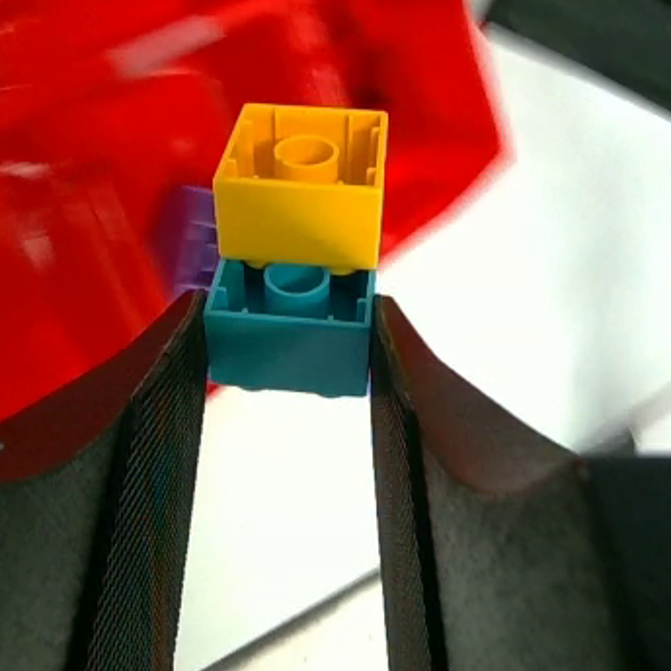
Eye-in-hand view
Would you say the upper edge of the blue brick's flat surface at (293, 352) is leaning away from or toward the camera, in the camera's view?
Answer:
toward
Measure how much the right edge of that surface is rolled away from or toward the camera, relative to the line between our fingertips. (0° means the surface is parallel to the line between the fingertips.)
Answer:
toward by 4°
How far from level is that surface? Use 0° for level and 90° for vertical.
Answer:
51°
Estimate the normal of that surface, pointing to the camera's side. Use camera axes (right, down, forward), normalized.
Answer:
x=-0.06, y=0.63, z=-0.77
